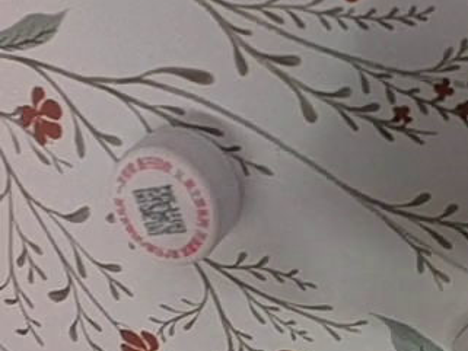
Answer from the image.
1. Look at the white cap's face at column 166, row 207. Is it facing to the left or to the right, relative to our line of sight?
left
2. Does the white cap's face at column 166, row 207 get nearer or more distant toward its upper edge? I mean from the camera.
nearer
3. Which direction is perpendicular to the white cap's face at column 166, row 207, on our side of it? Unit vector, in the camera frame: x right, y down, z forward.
[-0.35, 0.35, -0.87]
